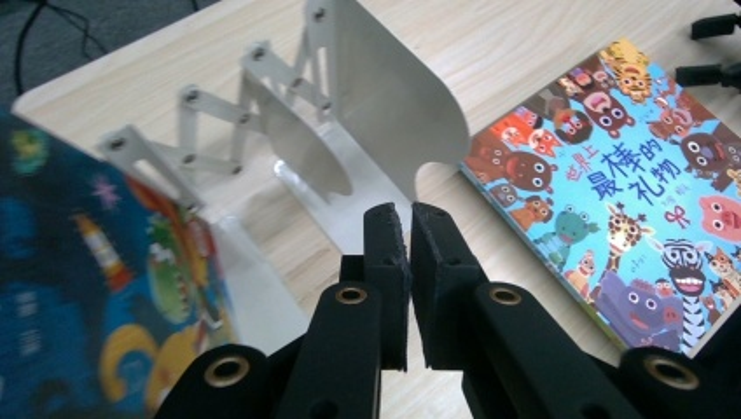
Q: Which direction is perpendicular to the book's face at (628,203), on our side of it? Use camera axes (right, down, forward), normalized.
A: (0.08, -0.34, -0.94)
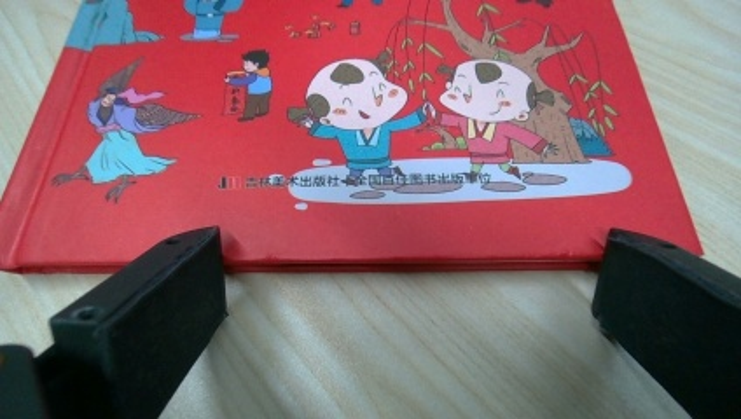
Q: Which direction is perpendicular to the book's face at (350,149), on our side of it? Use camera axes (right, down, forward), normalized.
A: (-0.03, -0.42, -0.91)
